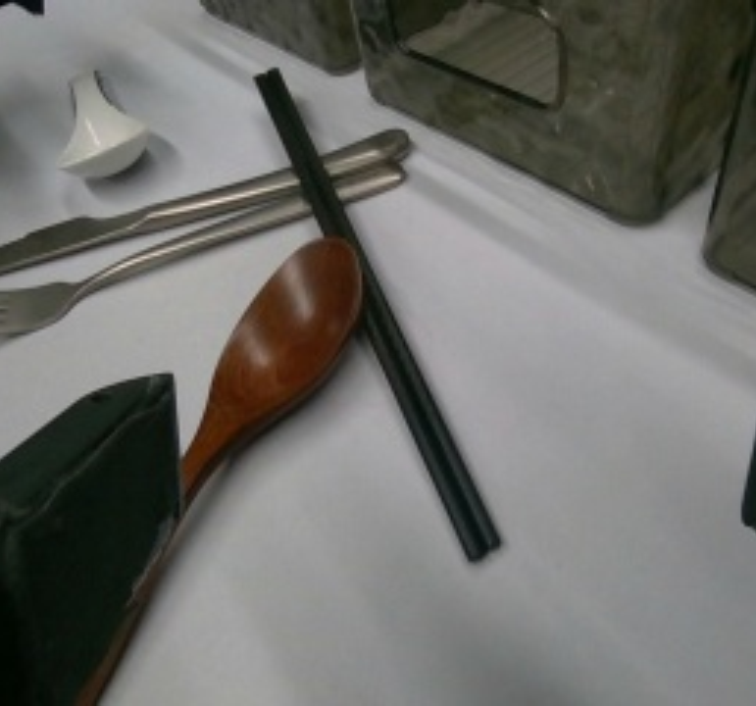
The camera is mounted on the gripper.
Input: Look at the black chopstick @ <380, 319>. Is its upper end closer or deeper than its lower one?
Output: Deeper
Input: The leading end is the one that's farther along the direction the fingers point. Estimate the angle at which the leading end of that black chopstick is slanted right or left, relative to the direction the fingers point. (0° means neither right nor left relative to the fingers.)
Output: Left by 23°
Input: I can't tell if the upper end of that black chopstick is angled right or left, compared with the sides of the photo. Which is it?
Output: Left
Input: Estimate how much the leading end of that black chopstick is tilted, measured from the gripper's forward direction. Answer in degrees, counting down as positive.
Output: -33
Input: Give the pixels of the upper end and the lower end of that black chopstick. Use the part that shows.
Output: <267, 71> and <487, 556>
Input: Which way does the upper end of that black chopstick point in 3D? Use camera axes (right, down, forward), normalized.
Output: x=-0.32, y=-0.73, z=0.60
